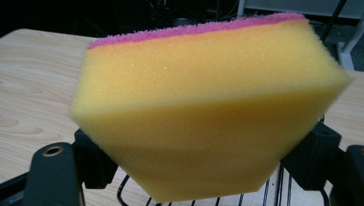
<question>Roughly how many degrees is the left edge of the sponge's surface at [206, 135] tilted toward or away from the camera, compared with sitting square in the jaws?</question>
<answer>4 degrees toward the camera</answer>
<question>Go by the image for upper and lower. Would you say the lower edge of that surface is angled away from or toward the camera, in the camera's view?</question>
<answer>away from the camera</answer>
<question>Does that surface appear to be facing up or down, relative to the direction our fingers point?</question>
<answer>down</answer>
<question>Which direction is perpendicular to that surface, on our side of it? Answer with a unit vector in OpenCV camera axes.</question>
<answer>(0.07, 0.77, -0.63)</answer>
